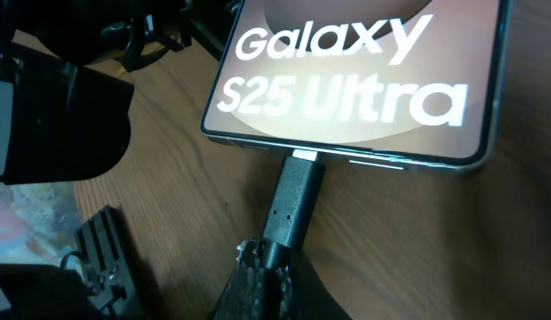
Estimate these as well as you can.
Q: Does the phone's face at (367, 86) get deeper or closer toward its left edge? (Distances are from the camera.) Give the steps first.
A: Normal (right, down, forward): x=-0.44, y=-0.29, z=-0.85
Result: Deeper
